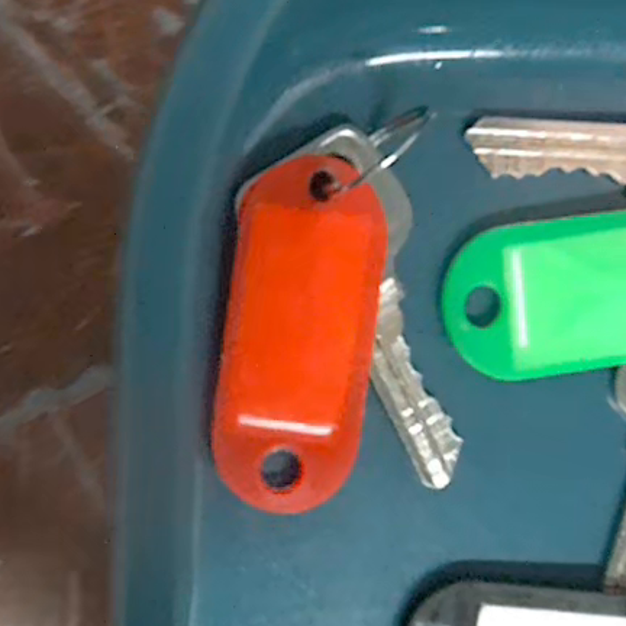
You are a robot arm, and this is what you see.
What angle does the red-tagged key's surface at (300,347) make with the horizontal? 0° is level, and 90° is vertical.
5°
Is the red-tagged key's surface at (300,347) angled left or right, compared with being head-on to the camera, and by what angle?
Right by 12°
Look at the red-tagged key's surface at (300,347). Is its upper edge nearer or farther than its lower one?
Nearer
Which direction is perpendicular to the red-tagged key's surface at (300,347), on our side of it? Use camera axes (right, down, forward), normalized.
[0.22, 0.12, -0.97]
